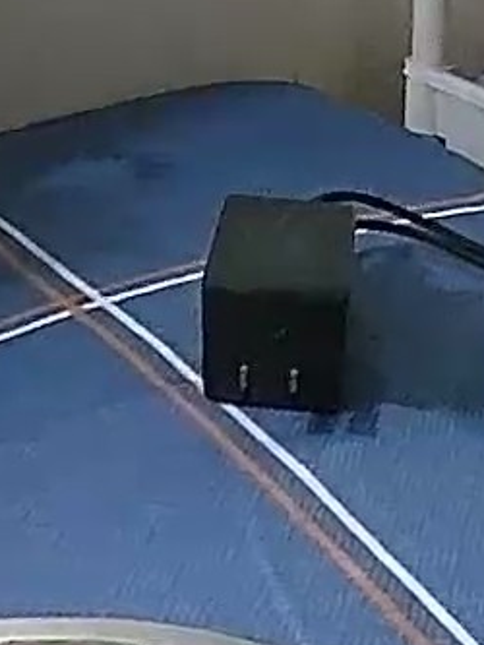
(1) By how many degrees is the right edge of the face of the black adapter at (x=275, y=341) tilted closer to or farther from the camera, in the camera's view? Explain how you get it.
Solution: Normal (right, down, forward): (-0.04, 0.45, -0.89)
Result: 1 deg closer to the camera
